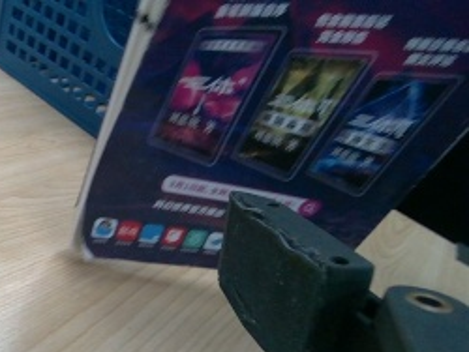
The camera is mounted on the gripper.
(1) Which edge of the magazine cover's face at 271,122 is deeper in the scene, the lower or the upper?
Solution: lower
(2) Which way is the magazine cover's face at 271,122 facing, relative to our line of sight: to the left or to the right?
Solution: right
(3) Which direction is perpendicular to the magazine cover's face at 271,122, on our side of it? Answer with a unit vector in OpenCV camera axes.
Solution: x=0.25, y=0.50, z=-0.83
